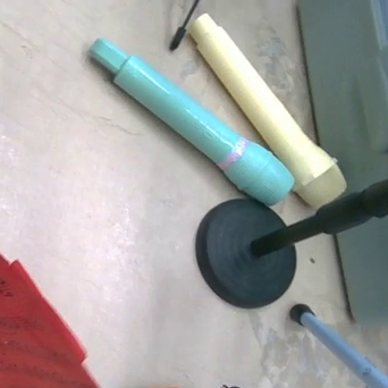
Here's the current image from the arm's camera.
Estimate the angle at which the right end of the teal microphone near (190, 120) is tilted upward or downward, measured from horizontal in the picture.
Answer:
Down by 38°.
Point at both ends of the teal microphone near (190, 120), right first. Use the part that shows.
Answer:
(285, 196) and (93, 44)
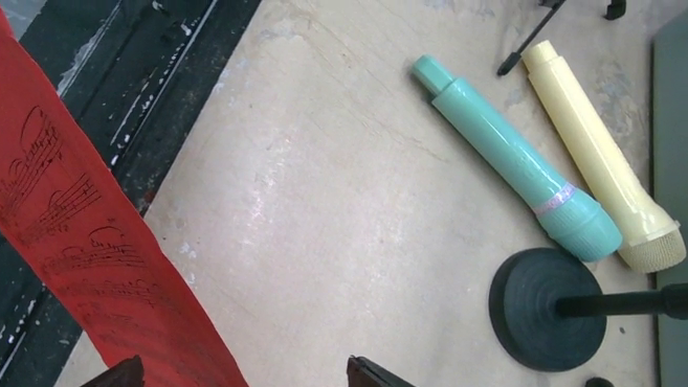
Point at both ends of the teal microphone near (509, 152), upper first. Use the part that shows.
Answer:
(418, 60) and (608, 255)
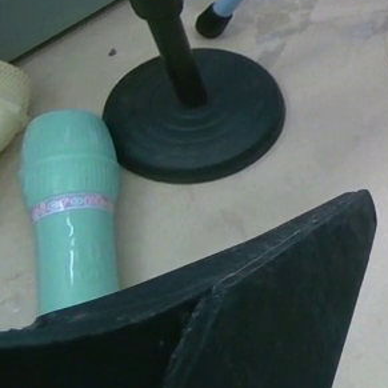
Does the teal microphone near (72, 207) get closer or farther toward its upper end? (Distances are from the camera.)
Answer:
Farther.
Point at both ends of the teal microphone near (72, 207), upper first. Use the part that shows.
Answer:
(64, 110) and (79, 305)
